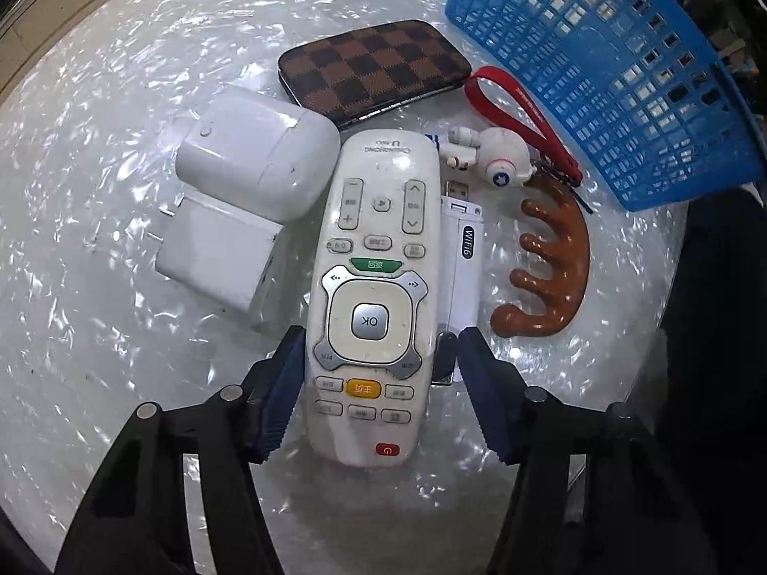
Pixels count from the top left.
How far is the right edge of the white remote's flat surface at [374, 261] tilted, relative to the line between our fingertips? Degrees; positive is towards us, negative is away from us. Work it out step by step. Normal (right, down, forward): (0.05, -0.13, -0.99)
Line between the fingertips: (1.00, 0.01, 0.00)
Result: -3
